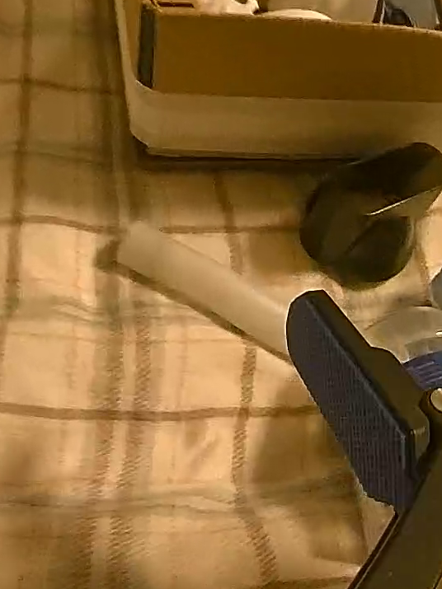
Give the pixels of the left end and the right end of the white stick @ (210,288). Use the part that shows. (123,235) and (298,339)
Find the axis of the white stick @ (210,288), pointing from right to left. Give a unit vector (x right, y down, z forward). [-0.85, -0.52, -0.07]
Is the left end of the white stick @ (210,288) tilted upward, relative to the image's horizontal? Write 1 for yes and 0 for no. 1
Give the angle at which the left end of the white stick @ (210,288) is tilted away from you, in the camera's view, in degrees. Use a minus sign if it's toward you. -3
